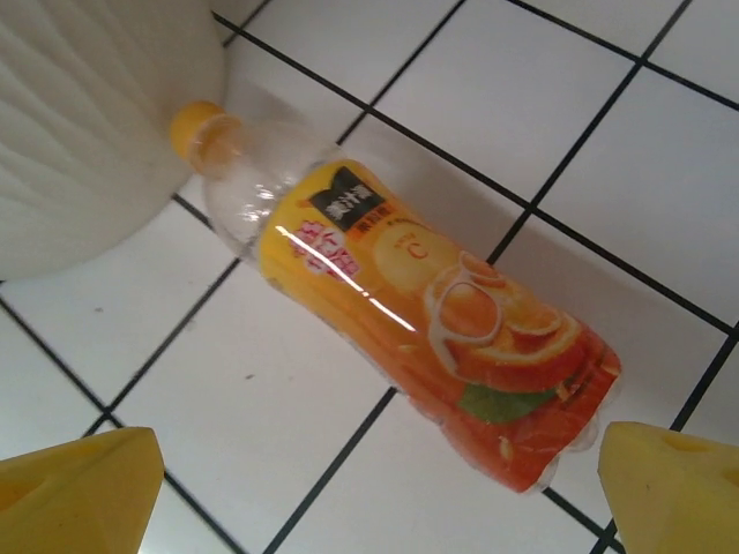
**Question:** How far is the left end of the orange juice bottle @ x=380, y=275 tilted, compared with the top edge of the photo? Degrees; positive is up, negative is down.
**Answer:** 38

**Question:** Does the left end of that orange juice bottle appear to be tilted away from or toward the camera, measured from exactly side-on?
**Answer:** Away from the camera

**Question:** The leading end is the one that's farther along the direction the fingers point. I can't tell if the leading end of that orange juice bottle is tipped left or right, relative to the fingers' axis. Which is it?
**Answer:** Left

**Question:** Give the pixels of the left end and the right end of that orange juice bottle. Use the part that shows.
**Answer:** x=176, y=116 and x=585, y=437

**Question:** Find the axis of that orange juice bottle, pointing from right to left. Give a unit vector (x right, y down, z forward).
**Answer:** (-0.74, -0.59, 0.34)

